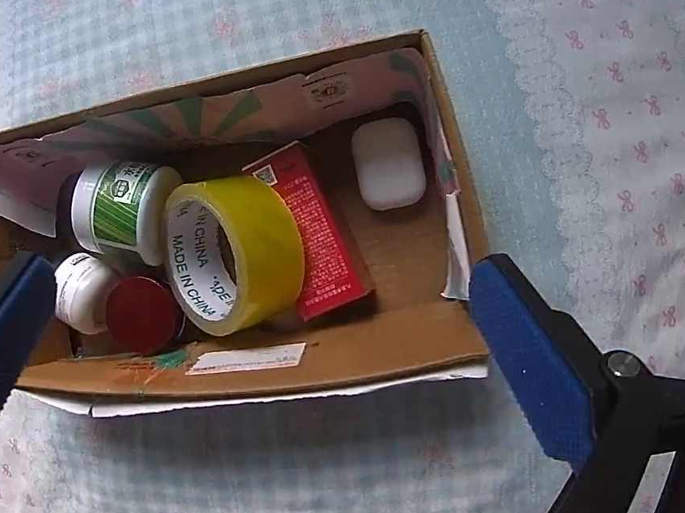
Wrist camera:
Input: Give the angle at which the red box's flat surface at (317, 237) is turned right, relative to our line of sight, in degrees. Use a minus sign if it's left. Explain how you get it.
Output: Normal (right, down, forward): (-0.19, 0.03, -0.98)
Result: -14
